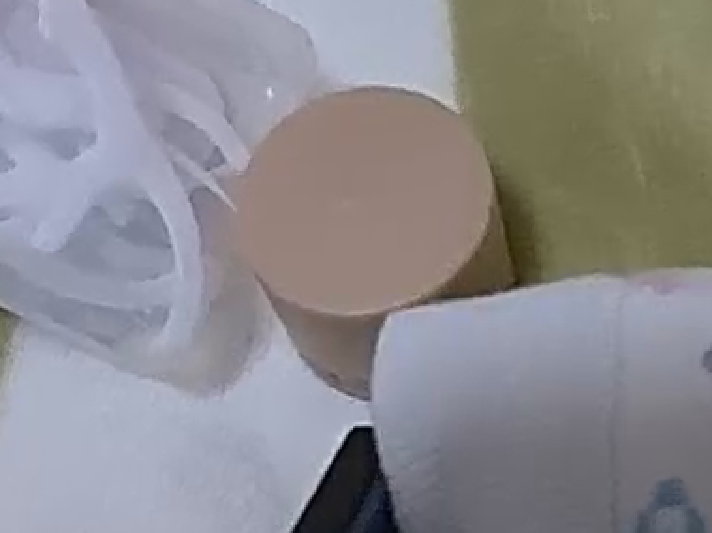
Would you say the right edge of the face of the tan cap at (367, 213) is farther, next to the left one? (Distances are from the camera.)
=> No.
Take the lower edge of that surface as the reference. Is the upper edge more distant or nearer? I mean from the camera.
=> More distant.
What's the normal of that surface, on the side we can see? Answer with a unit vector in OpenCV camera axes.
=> x=-0.22, y=-0.41, z=-0.89
